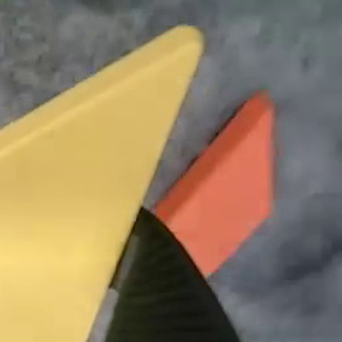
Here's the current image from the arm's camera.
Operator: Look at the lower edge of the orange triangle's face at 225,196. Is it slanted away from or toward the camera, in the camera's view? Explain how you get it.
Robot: Normal (right, down, forward): [0.35, 0.56, -0.75]
Result: away from the camera
